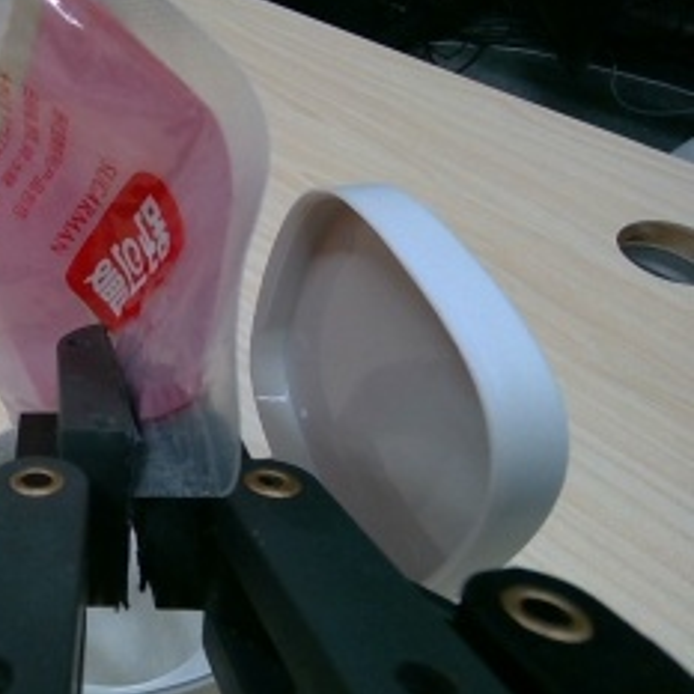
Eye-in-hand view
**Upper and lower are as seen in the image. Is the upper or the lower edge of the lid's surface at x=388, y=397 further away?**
Lower.

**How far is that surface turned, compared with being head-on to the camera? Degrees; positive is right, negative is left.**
-58

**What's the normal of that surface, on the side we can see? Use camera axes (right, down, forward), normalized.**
(-0.87, 0.13, -0.48)

